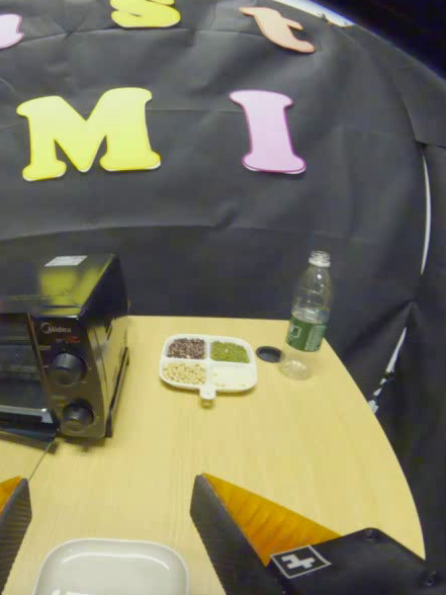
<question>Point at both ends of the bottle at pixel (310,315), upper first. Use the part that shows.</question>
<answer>(318,250) and (294,378)</answer>
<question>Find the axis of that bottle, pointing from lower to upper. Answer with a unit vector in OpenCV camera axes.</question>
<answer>x=0.12, y=-0.98, z=-0.15</answer>
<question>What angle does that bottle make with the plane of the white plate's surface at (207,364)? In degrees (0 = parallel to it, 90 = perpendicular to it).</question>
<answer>73°</answer>
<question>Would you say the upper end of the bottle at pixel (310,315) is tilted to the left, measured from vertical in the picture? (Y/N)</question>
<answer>N</answer>
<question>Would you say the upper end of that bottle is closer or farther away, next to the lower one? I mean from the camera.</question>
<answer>closer</answer>
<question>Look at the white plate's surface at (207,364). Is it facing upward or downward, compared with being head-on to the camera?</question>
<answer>up</answer>
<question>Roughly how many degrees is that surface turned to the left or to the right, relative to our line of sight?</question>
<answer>right by 9°</answer>
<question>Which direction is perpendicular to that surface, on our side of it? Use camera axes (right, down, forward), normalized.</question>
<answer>x=0.09, y=-0.89, z=-0.44</answer>
